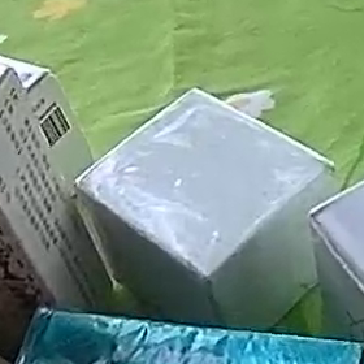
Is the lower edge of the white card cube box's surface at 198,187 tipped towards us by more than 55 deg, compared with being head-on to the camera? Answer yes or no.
no
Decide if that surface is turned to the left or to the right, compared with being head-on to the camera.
to the left
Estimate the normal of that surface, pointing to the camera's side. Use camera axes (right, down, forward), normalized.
(-0.17, -0.67, -0.72)
